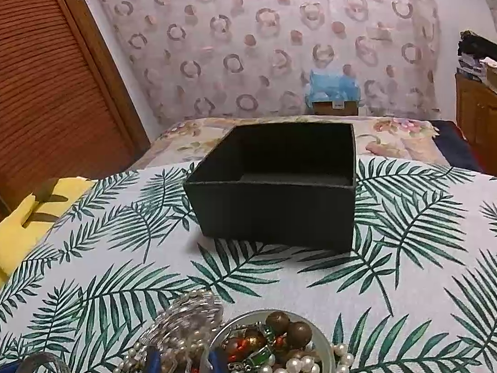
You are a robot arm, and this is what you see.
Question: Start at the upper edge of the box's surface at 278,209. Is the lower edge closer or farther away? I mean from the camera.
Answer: farther away

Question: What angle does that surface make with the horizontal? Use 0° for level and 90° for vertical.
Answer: 89 deg

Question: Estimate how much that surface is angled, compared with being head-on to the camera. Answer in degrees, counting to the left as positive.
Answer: 17

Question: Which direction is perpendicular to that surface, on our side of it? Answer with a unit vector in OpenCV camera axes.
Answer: [-0.30, 0.55, -0.78]

